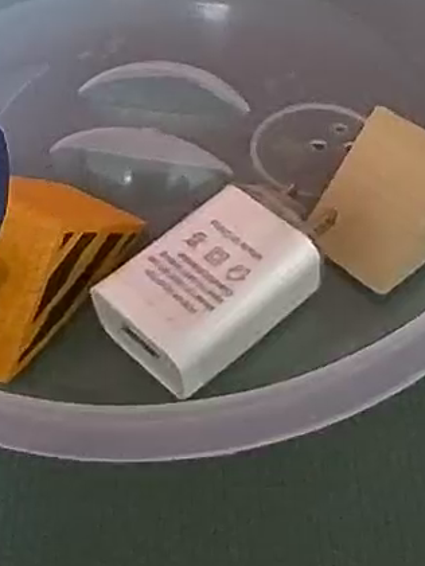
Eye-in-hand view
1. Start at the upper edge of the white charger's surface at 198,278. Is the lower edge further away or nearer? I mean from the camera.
Nearer
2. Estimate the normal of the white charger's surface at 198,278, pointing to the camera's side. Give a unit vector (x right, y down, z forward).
(-0.04, -0.43, -0.90)
